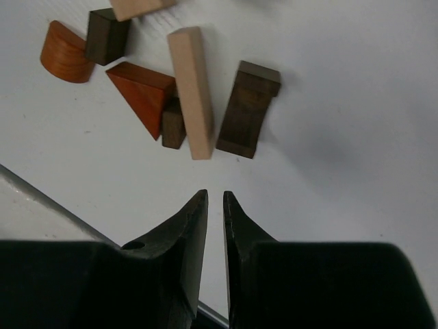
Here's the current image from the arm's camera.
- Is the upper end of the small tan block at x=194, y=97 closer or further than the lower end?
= closer
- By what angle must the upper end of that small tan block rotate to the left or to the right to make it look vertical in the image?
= turn it right by 9°
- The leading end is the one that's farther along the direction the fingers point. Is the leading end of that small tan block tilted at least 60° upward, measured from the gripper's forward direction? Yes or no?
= yes
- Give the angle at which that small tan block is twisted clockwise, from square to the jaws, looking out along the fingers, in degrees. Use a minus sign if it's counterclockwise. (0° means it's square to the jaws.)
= -6
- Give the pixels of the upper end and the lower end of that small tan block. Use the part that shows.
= x=183, y=28 and x=204, y=159
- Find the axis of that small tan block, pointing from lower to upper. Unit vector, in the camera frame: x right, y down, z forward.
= (-0.11, -0.85, -0.51)
